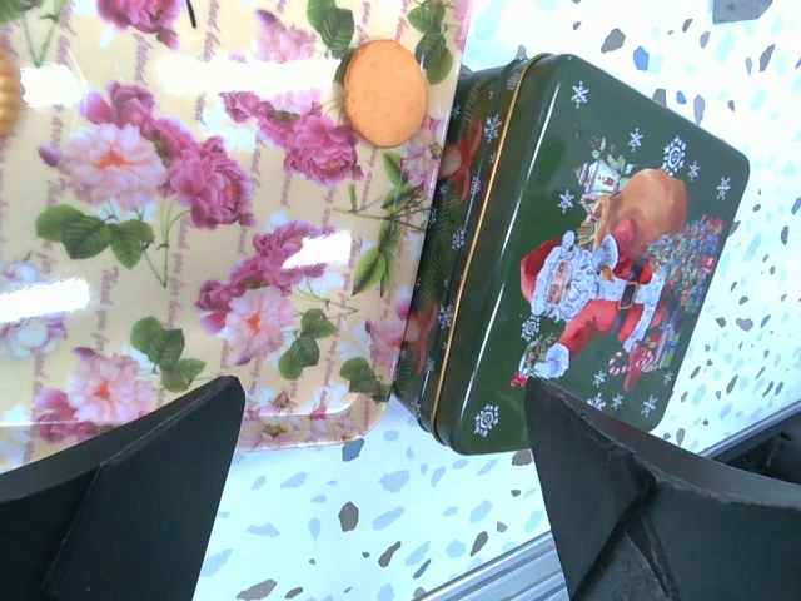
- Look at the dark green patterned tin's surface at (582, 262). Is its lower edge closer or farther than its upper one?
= farther
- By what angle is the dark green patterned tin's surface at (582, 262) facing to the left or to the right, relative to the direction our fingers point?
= right by 32 degrees
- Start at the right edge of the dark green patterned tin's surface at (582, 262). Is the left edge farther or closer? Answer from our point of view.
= closer
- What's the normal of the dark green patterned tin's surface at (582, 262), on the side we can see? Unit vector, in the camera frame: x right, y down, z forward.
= (0.48, 0.28, -0.83)
